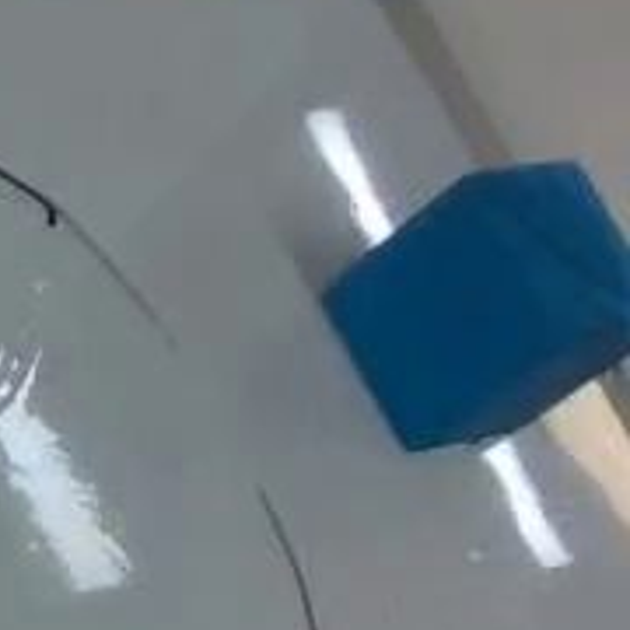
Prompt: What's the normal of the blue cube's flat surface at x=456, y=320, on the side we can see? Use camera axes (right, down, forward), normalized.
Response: [-0.58, 0.07, -0.81]

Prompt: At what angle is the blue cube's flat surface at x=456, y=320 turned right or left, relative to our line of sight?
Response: left by 32 degrees

